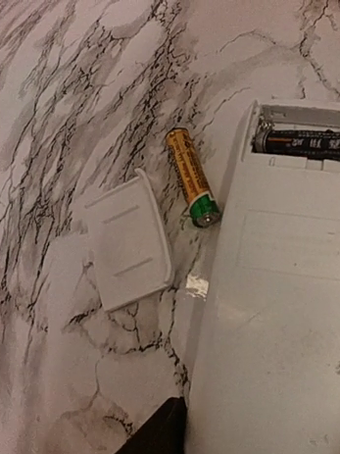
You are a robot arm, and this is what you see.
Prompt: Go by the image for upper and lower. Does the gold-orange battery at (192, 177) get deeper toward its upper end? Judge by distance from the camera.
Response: Yes

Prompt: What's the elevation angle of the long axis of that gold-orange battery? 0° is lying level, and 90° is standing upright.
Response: 3°

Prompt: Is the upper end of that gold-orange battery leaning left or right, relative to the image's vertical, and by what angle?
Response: Left by 19°

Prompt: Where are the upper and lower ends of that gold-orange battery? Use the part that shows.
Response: (175, 128) and (208, 226)

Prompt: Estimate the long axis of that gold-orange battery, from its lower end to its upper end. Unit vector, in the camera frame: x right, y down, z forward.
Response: [-0.25, -0.83, 0.49]

